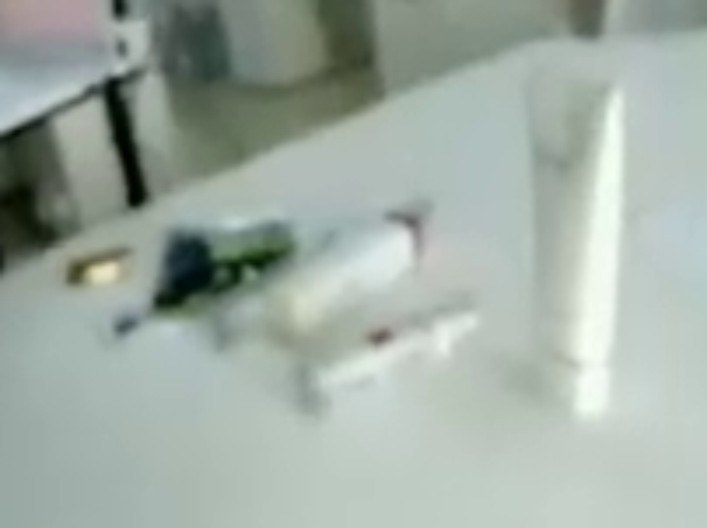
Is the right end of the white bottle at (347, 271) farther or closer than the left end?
Farther.
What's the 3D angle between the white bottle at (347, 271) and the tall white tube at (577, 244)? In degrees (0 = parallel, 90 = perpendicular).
89°.
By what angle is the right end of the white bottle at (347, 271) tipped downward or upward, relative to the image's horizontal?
30° upward.
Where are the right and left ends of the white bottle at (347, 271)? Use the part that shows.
(430, 223) and (264, 318)
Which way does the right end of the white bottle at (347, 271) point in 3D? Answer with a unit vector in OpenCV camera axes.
[0.70, -0.40, 0.59]
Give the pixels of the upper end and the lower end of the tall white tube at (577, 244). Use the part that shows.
(573, 74) and (570, 414)
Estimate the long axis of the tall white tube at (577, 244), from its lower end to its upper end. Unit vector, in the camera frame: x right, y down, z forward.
[-0.12, -0.89, -0.44]
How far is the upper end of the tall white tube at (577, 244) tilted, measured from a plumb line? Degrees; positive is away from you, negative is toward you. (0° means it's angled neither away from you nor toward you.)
2
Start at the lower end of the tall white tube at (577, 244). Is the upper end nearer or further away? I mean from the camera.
Nearer.
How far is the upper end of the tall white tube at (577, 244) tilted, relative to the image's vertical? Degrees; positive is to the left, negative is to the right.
-1
